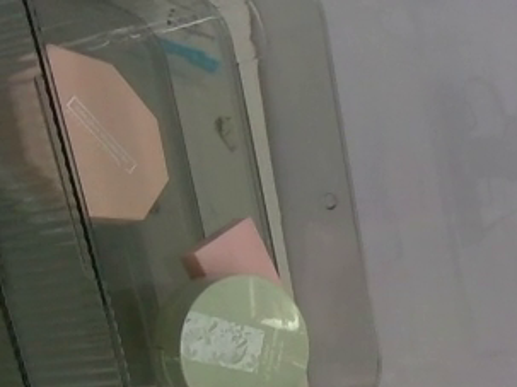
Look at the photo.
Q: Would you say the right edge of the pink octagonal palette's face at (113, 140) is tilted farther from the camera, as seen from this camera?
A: Yes.
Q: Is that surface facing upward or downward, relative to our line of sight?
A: Upward.
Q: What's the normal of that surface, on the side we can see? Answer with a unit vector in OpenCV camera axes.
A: (0.76, -0.19, -0.62)
